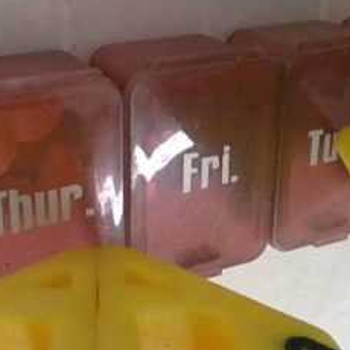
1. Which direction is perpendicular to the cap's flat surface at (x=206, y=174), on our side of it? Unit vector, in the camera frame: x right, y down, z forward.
(0.46, 0.37, -0.81)
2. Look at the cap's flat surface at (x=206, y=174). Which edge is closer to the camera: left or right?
The left edge.
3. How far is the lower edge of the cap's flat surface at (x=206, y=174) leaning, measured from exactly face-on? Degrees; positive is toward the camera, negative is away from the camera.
-25
